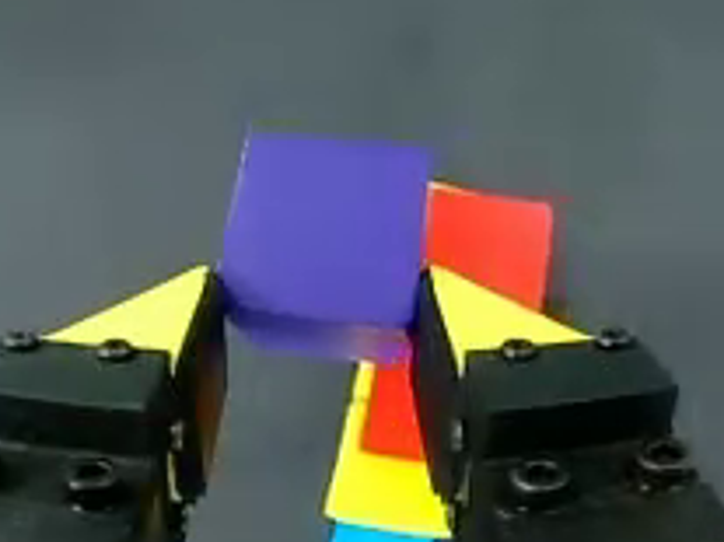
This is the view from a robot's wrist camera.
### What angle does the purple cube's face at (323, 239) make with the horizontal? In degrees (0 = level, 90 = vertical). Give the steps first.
Normal (right, down, forward): (-0.01, -0.26, -0.97)
Up: (-0.01, -0.28, -0.96)
Result: 2 degrees

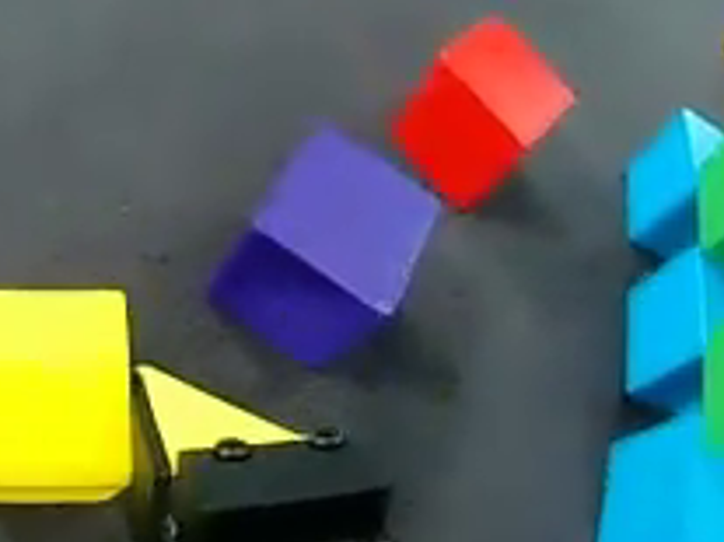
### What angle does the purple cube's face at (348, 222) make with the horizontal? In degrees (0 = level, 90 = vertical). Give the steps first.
Normal (right, down, forward): (0.44, -0.42, -0.79)
Up: (0.43, -0.41, -0.80)
Result: 1 degree

